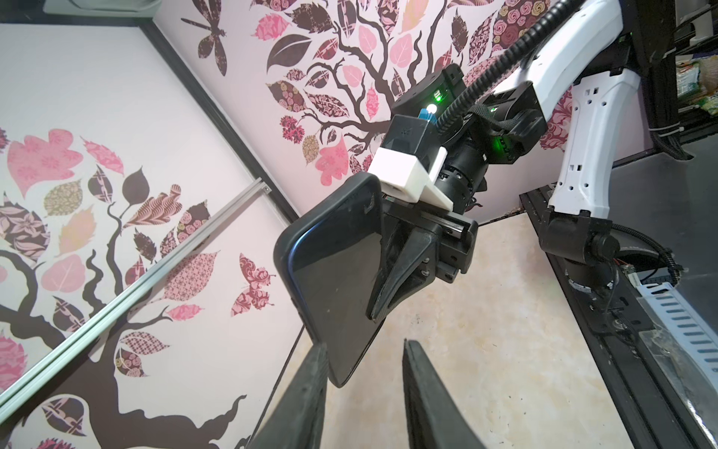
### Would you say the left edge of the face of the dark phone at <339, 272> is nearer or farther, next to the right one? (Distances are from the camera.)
Nearer.

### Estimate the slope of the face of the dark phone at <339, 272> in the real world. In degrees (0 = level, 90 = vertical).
62°.

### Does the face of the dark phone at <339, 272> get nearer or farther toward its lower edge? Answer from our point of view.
Farther.

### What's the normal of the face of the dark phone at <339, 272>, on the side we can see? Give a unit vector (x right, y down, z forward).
x=0.79, y=0.32, z=-0.52

